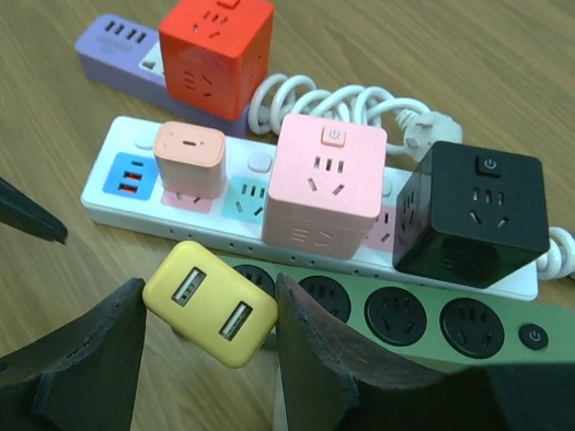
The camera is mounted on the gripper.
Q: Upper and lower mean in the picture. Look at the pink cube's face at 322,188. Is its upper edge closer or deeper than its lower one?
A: Deeper
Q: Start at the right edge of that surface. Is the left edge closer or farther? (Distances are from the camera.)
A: Closer
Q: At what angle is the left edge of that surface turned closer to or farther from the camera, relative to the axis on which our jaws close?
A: 1° farther
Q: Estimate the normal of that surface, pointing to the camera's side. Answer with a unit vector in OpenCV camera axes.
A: [0.10, -0.45, -0.89]
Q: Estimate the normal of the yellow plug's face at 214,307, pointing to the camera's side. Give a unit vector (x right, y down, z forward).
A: [0.25, -0.22, -0.94]
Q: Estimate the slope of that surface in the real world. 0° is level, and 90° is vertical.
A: 16°
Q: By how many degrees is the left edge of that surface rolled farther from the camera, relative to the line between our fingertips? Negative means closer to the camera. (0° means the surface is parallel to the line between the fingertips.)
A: -7
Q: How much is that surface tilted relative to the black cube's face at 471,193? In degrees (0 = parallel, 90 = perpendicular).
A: 17°
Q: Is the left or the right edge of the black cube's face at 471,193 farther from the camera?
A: Right
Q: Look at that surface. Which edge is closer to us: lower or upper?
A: Lower
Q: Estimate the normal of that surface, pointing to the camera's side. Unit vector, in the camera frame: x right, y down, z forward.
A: [0.09, -0.46, -0.88]
